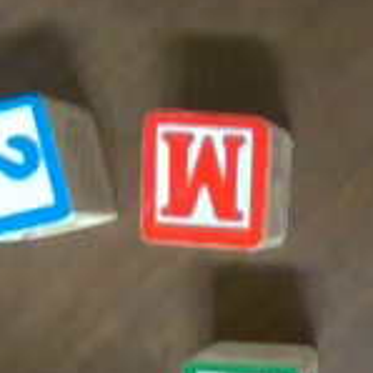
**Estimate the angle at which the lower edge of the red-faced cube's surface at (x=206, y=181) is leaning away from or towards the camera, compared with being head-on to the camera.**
1° towards

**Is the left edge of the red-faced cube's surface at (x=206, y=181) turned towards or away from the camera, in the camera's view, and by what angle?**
16° away

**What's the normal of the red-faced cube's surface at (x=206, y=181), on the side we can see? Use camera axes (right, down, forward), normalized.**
[-0.29, -0.02, -0.96]

